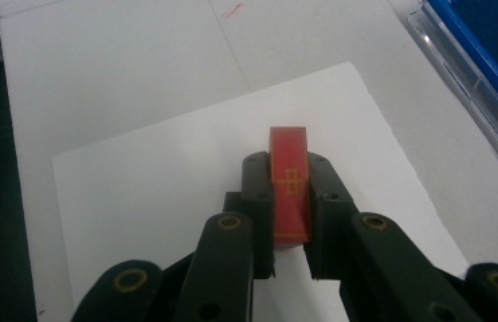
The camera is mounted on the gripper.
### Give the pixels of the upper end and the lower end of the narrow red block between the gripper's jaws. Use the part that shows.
<287, 126> and <292, 247>

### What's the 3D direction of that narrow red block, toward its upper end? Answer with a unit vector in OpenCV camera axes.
[0.01, -0.92, 0.38]

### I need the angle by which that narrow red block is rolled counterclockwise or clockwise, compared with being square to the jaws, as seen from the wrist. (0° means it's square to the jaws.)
0 degrees

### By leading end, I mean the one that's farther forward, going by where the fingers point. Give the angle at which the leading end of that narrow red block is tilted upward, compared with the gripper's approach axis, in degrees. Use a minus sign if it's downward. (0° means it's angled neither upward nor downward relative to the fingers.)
50

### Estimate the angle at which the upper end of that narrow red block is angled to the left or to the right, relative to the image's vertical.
3 degrees to the left

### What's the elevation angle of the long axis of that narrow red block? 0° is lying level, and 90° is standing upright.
3 degrees

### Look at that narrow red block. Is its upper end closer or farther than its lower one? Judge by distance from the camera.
Farther

